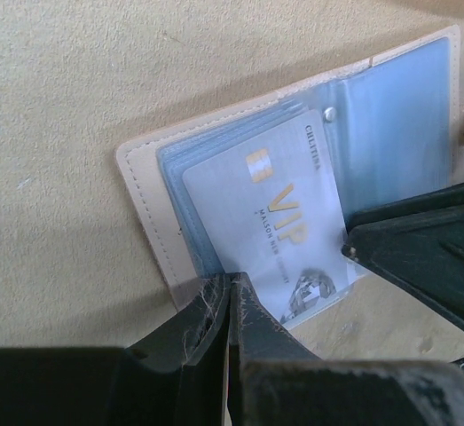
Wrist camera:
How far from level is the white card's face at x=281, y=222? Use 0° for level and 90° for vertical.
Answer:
5°
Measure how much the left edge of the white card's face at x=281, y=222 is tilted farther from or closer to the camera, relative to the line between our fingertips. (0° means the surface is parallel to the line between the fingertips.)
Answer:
closer to the camera by 22°
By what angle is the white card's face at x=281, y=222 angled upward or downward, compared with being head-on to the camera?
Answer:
downward by 19°
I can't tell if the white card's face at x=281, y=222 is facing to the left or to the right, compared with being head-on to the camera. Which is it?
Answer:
to the right
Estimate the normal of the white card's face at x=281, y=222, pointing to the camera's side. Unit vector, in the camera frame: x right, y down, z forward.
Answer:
[0.34, 0.27, -0.90]
